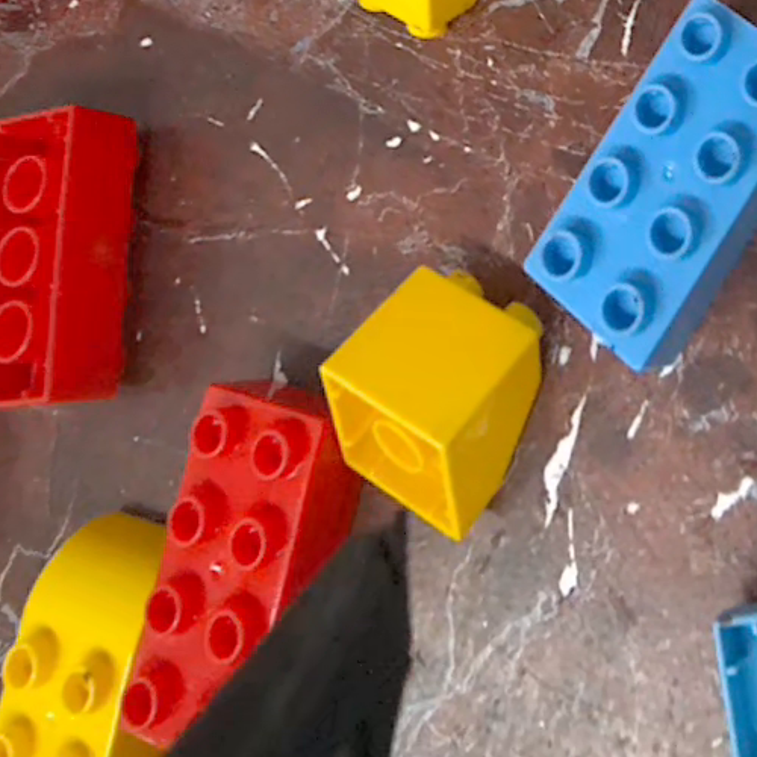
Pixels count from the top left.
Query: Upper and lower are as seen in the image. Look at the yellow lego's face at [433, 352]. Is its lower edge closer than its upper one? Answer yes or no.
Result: Yes
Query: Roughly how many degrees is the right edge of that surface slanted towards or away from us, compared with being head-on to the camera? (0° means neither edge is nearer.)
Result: 10 degrees towards
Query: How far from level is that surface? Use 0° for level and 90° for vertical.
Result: 43 degrees
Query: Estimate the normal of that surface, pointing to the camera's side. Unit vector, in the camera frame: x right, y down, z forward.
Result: x=-0.17, y=-0.58, z=-0.80
